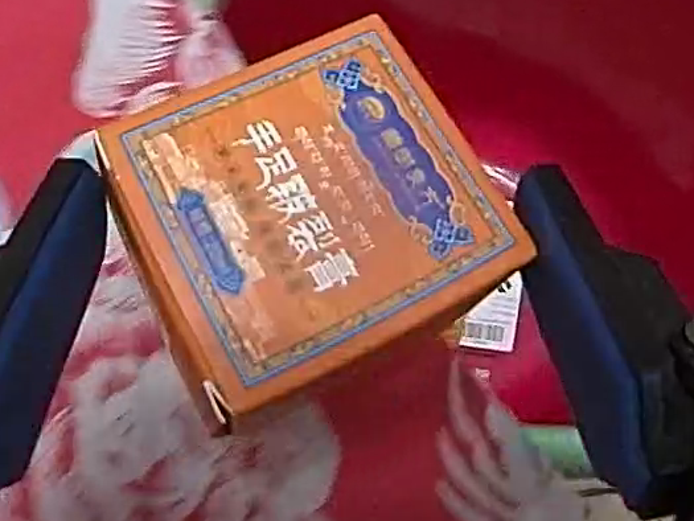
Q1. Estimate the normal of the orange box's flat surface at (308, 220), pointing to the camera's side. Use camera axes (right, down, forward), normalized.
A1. (0.12, -0.28, -0.95)

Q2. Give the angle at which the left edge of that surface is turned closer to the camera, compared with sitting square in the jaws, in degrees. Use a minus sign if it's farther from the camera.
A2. 4

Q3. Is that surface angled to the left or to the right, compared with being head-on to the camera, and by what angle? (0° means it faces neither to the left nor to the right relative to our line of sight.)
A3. Right by 4 degrees.

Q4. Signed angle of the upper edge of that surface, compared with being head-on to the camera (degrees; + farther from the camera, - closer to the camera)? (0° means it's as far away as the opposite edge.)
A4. 19

